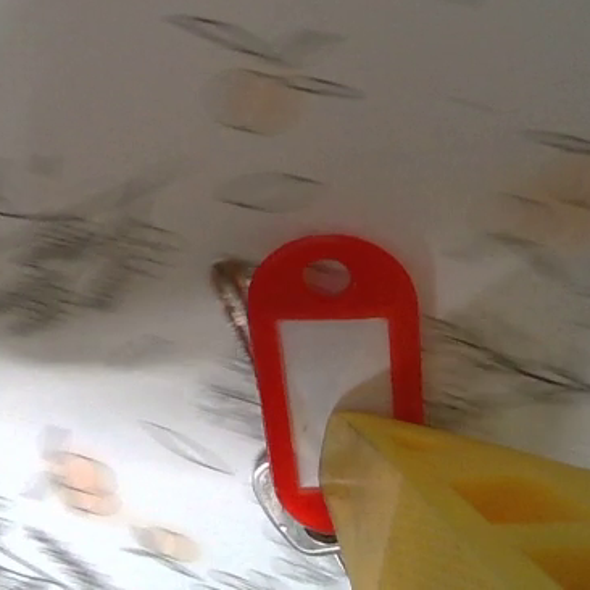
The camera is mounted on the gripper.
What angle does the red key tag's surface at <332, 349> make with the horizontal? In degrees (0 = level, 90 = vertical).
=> 1 degree
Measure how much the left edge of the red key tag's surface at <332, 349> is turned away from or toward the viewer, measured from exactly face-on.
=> away by 1 degree
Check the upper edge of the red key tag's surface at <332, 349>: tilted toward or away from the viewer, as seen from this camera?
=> toward
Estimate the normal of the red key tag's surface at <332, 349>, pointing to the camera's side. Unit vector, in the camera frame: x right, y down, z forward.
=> x=-0.06, y=0.47, z=-0.88
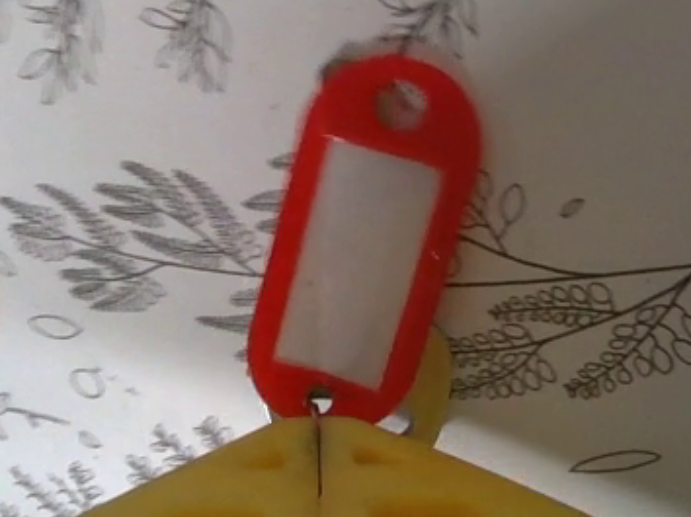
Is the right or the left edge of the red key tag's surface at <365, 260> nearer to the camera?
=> right
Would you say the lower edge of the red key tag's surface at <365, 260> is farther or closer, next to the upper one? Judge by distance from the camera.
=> farther
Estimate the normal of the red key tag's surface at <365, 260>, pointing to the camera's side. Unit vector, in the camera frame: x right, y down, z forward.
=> x=-0.31, y=0.26, z=-0.91
